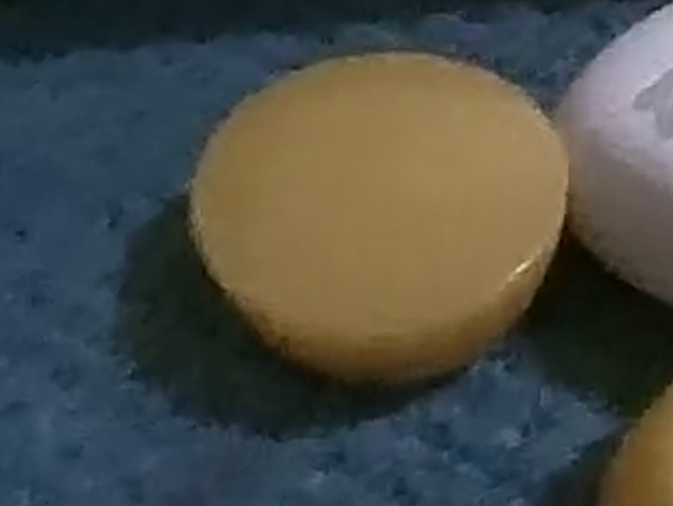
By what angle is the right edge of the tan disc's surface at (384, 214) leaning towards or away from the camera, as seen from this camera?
towards the camera by 5°
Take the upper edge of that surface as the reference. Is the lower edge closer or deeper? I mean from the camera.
closer
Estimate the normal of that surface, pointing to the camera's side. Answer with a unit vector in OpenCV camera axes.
x=-0.10, y=-0.58, z=-0.81
